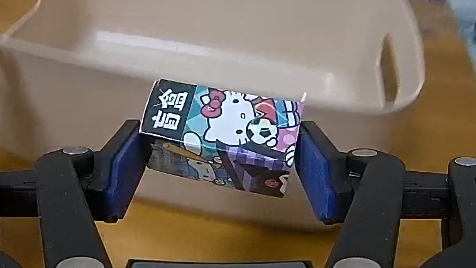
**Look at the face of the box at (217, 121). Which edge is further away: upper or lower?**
The upper edge.

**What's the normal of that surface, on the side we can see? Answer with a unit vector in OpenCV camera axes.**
[0.04, -0.50, -0.87]

